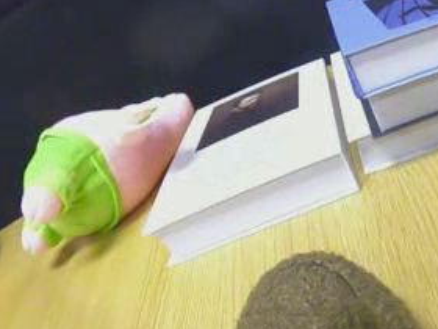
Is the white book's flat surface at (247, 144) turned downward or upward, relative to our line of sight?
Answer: Up.
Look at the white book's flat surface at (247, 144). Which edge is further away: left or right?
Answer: Left.
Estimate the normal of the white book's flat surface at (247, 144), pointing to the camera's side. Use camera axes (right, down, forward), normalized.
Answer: x=-0.50, y=-0.78, z=-0.37
